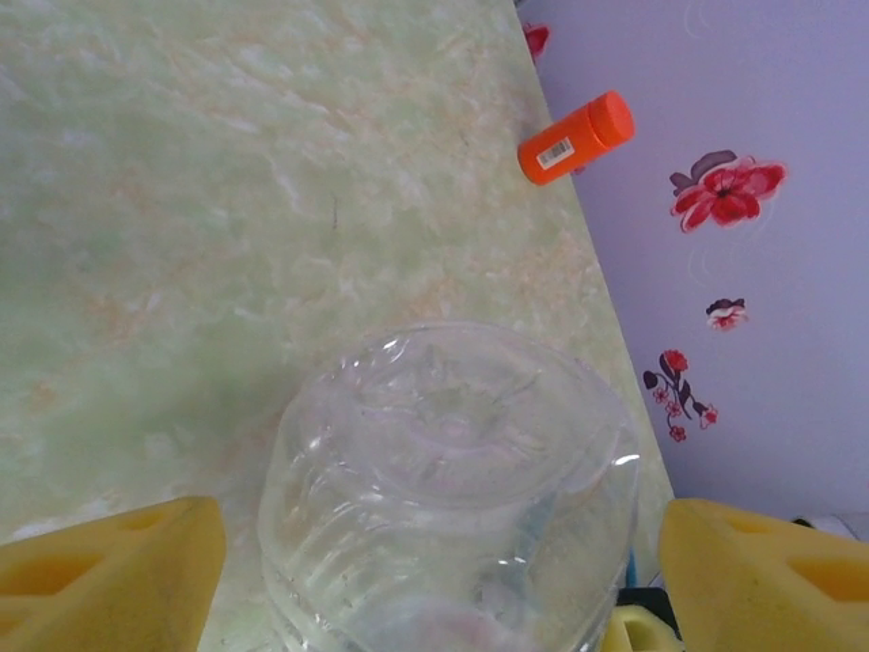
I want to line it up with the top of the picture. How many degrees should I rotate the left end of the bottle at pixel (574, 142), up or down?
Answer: turn it 29° up
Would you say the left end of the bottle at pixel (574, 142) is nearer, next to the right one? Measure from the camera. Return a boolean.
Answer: false
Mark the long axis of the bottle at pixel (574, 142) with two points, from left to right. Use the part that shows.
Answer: (523, 170) and (629, 111)
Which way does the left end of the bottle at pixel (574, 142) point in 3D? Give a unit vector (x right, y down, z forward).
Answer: [-0.66, 0.24, 0.71]
